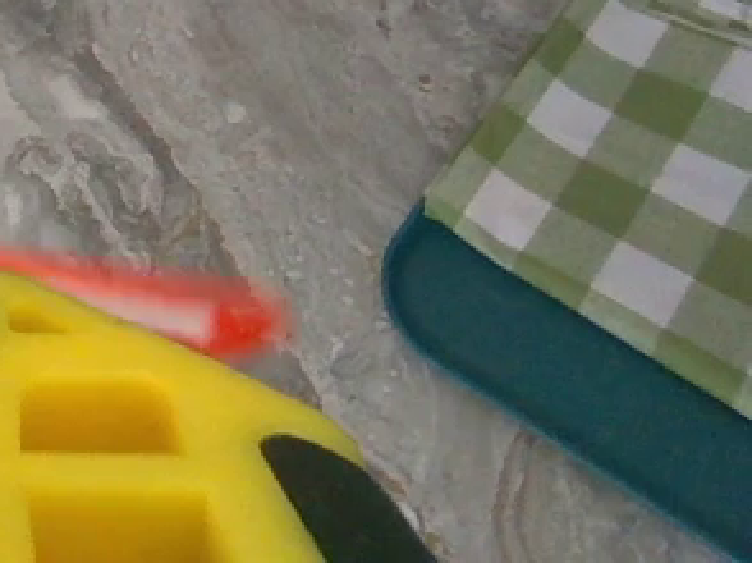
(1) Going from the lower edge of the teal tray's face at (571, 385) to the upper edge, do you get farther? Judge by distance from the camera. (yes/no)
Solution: yes
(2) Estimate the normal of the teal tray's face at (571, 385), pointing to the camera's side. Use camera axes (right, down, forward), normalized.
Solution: (-0.02, -0.37, -0.93)
